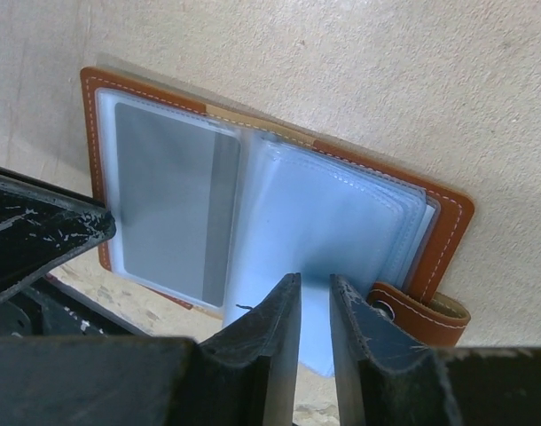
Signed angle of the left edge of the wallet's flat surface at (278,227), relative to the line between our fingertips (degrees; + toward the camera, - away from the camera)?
-22
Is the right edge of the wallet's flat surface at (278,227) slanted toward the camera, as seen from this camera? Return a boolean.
true
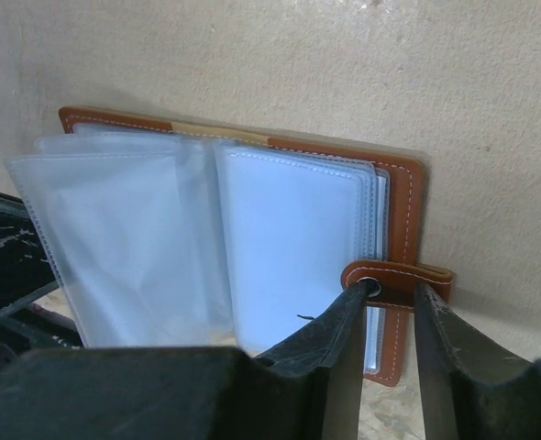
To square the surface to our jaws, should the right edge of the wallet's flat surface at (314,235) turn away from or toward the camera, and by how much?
turn it 13° away from the camera
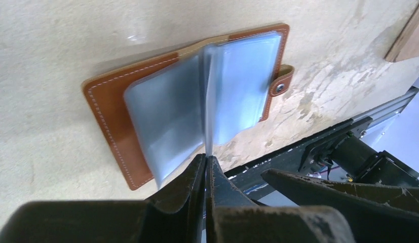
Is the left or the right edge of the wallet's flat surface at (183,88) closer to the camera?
left
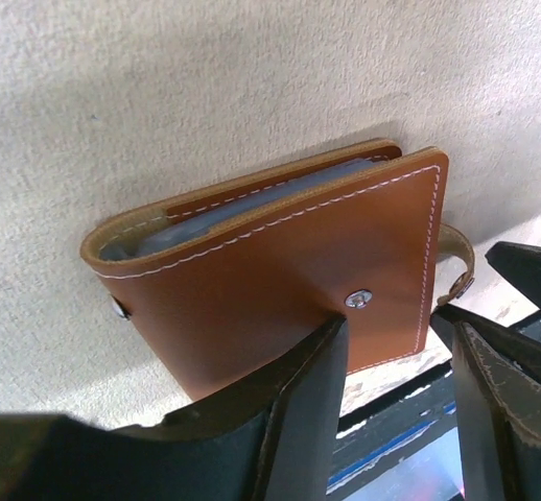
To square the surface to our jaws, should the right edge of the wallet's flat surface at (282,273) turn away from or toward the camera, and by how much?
turn it 30° toward the camera
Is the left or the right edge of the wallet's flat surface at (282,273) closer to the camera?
left
